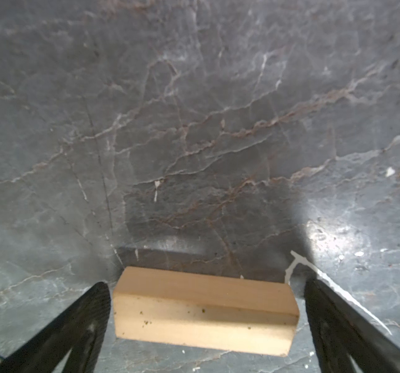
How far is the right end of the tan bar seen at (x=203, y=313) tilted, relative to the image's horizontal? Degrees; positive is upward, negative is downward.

-8

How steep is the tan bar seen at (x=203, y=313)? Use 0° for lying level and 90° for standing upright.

1°

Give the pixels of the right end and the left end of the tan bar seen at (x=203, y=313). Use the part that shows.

(x=300, y=326) and (x=111, y=299)

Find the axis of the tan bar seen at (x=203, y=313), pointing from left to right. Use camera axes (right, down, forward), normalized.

x=0.99, y=0.12, z=-0.05

